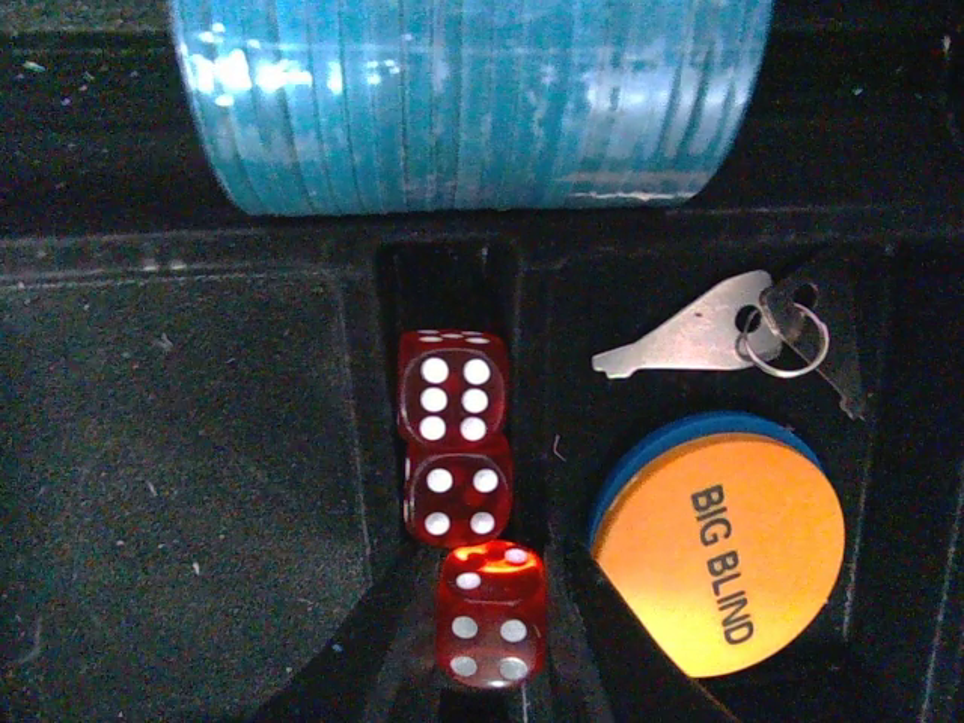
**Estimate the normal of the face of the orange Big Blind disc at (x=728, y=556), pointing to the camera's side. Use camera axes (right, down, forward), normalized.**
[0.14, 0.22, -0.97]

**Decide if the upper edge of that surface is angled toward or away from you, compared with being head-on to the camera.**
toward

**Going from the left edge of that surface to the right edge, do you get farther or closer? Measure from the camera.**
farther

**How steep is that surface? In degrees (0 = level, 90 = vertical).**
2°

